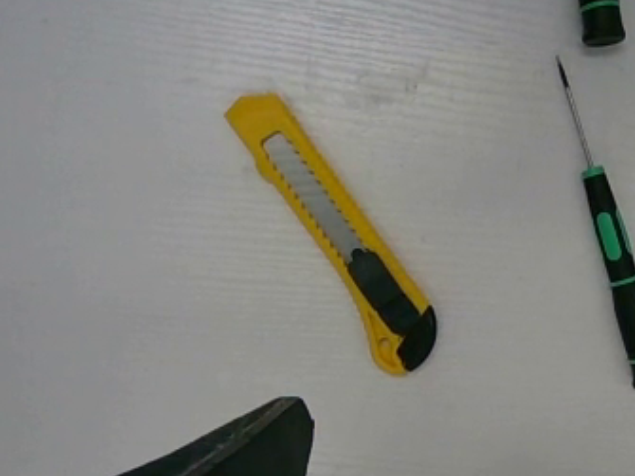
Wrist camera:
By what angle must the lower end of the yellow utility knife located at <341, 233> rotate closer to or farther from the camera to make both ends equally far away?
Turn it farther from the camera by 8 degrees
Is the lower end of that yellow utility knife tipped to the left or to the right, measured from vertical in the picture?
Right
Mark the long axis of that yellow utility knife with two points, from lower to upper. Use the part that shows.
<431, 357> and <242, 97>
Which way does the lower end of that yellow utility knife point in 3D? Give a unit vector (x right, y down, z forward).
(0.57, 0.81, -0.14)
